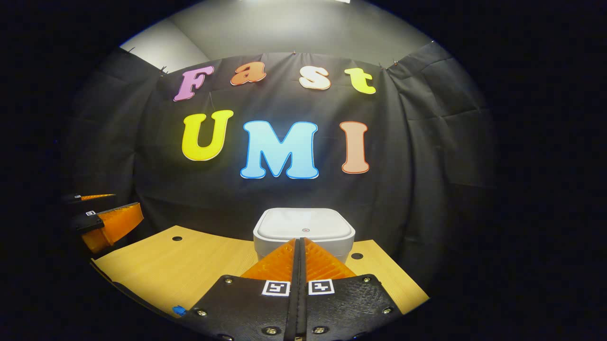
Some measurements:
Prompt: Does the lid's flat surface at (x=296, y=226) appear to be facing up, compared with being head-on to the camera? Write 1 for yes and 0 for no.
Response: 1

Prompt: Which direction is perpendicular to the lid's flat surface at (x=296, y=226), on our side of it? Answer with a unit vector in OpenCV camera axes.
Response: (0.00, -1.00, -0.06)

